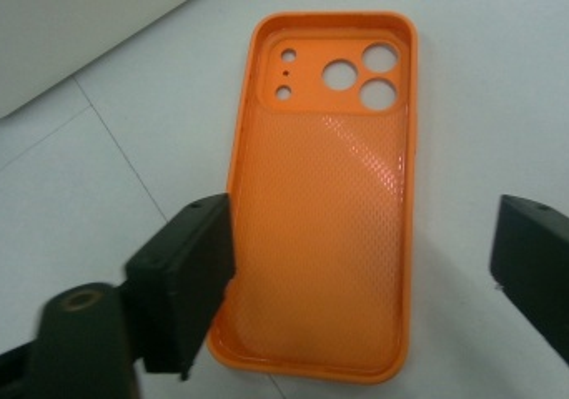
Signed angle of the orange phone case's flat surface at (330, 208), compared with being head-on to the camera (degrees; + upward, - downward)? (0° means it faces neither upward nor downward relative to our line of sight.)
14
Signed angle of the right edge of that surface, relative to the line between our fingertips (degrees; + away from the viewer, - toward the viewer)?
-6
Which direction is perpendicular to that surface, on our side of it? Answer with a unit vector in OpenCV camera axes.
(-0.21, -0.27, -0.94)
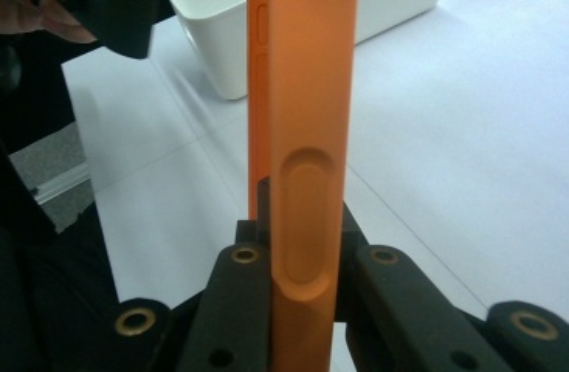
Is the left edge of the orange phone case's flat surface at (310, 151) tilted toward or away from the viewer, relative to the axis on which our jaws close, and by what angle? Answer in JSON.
{"direction": "away", "degrees": 4}
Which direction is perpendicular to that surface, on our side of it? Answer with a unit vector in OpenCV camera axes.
(-0.01, 0.35, -0.94)
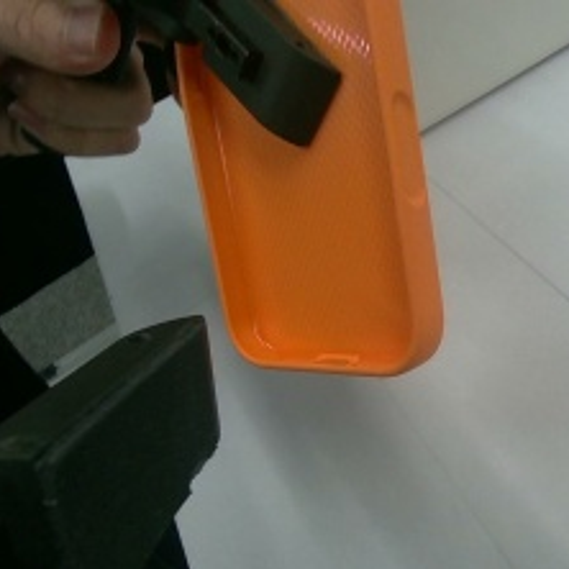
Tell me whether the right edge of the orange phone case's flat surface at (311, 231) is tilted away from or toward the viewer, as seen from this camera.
Toward.
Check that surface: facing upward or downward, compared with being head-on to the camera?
Down.
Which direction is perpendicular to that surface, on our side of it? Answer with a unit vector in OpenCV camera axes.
(-0.74, 0.19, -0.65)
